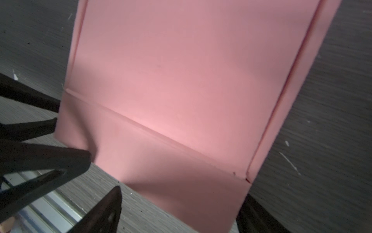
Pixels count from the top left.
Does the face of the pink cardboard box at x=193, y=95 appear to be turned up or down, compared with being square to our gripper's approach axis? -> up
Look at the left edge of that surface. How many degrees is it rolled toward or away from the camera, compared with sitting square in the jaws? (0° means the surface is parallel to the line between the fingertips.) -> 15° away from the camera
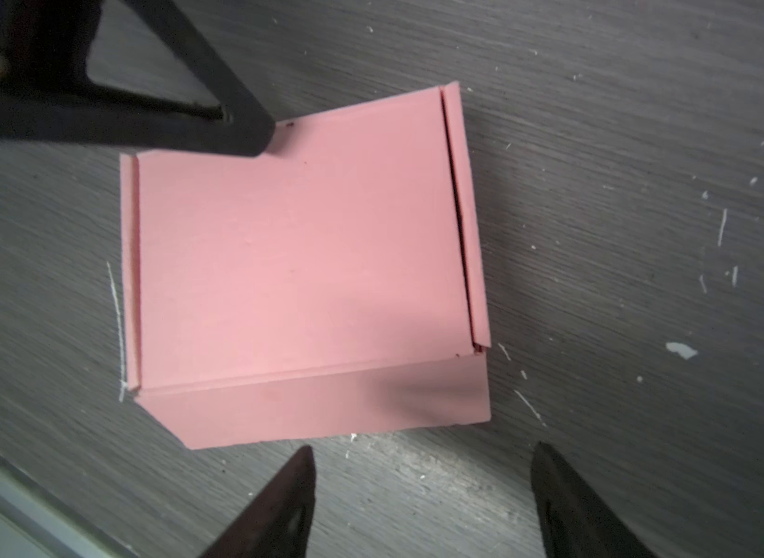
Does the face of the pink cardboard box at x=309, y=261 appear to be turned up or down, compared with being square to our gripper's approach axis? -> up
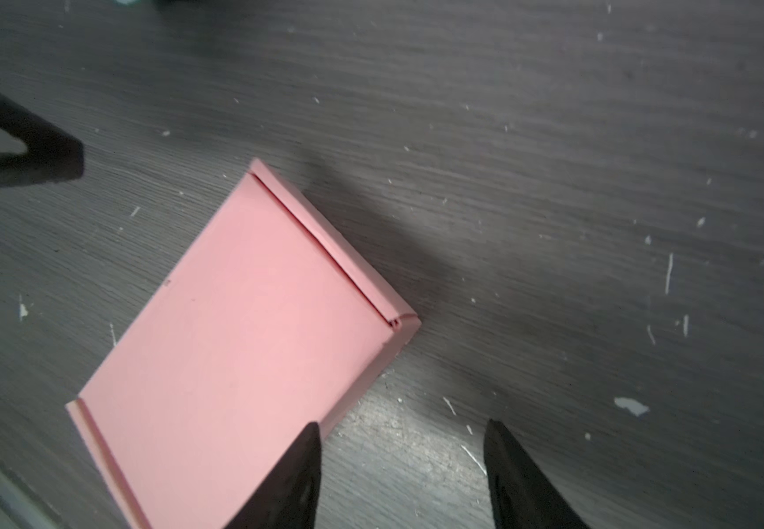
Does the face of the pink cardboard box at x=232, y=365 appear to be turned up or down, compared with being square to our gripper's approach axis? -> up
